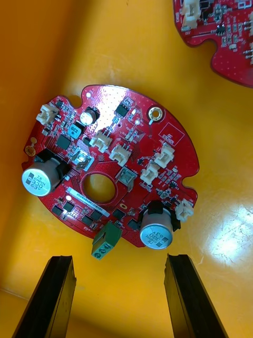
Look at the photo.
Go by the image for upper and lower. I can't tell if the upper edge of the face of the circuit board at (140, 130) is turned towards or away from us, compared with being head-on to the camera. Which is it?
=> Towards us.
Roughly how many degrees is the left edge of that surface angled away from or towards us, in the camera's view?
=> Away from us by 6 degrees.
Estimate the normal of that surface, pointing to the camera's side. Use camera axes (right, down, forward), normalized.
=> [-0.16, 0.43, -0.89]
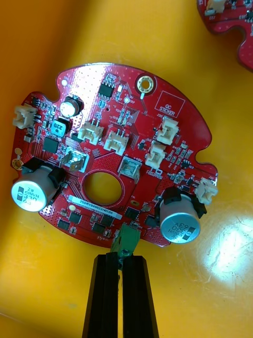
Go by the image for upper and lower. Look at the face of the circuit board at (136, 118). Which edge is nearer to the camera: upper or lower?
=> The upper edge.
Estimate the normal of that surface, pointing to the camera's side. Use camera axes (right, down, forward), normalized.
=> [-0.08, 0.38, -0.92]
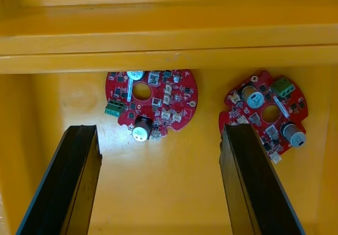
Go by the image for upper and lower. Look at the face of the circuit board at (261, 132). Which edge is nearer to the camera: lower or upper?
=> The upper edge.
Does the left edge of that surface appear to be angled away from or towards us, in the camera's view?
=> Towards us.
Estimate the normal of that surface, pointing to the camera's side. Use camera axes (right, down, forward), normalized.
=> [0.14, 0.49, -0.86]
